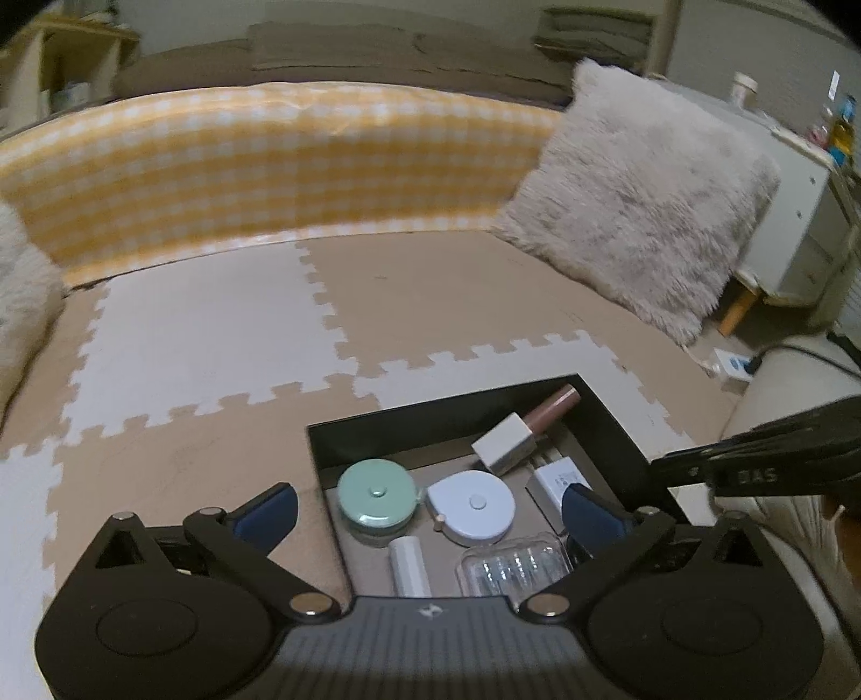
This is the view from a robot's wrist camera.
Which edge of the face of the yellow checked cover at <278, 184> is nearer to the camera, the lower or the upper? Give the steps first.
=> Normal (right, down, forward): [0.35, 0.80, -0.50]
Result: upper
